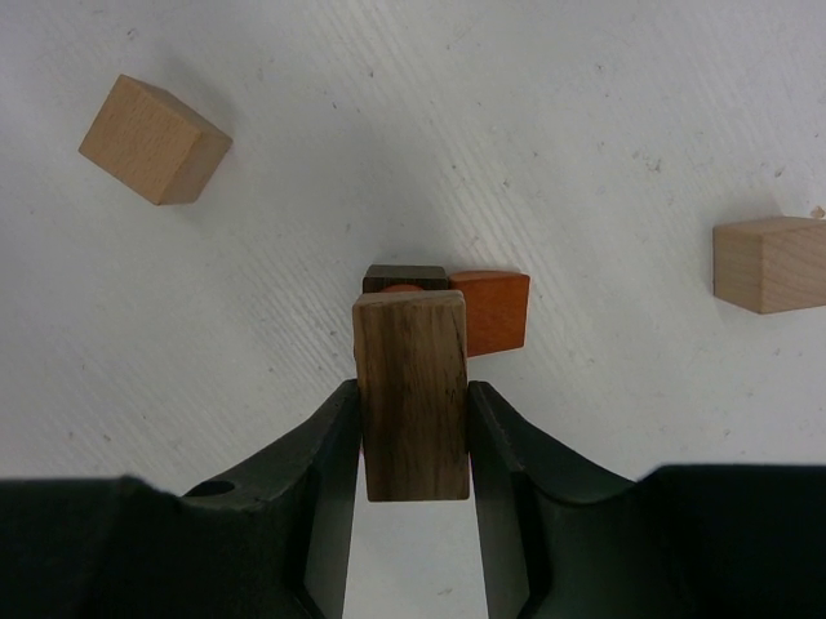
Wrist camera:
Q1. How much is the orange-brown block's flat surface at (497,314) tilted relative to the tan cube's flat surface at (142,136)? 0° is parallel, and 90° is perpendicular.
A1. 28 degrees

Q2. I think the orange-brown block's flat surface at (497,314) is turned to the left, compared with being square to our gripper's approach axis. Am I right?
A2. no

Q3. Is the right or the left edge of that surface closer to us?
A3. left

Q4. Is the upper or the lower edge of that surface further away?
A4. lower

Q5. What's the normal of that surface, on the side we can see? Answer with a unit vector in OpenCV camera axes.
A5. x=0.43, y=0.29, z=-0.86

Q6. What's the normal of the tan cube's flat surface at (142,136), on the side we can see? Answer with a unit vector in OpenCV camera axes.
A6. x=-0.04, y=0.22, z=-0.97

